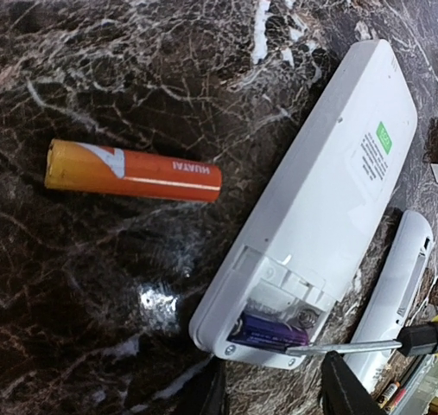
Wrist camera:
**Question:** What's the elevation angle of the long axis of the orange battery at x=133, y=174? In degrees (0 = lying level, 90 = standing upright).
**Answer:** 0 deg

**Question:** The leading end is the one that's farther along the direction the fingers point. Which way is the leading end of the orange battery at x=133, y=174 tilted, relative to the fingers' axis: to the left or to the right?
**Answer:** To the right

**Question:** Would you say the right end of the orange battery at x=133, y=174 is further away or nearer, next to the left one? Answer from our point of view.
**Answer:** Further away

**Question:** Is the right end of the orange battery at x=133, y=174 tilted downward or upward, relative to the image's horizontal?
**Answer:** Downward

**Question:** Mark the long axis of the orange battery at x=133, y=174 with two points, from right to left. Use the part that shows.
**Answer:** x=220, y=186 and x=46, y=162

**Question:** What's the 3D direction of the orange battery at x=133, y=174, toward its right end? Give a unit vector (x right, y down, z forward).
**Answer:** (0.82, 0.08, 0.56)

